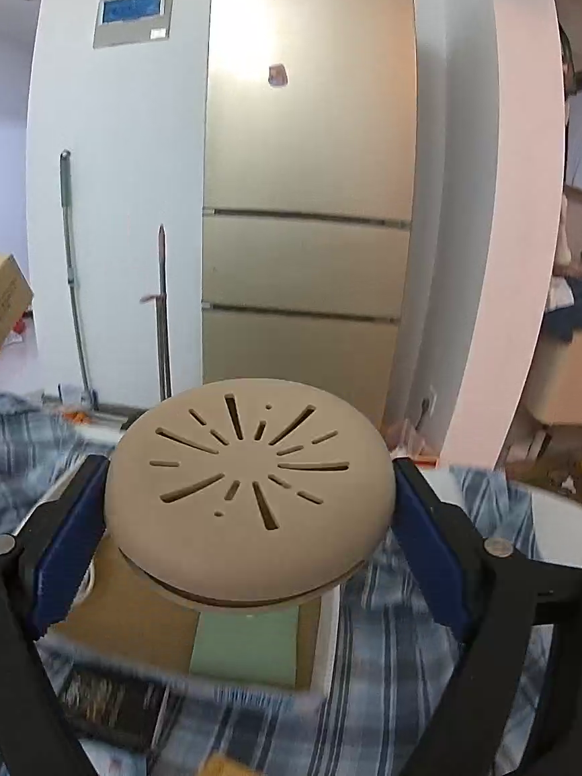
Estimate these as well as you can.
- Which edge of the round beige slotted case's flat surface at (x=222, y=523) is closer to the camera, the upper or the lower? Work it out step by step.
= Normal (right, down, forward): [0.03, -0.80, -0.59]
Result: The lower edge
